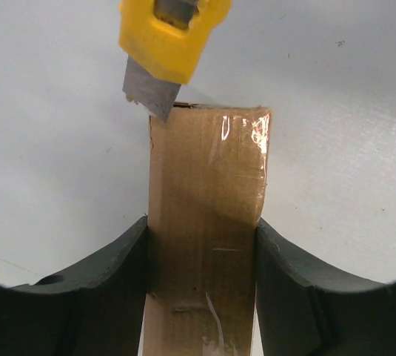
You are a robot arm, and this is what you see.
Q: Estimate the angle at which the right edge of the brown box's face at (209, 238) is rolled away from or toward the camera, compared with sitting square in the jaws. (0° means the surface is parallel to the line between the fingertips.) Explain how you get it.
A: Normal (right, down, forward): [-0.15, 0.05, -0.99]
Line between the fingertips: [1.00, -0.01, -0.04]
Result: Toward by 6°.
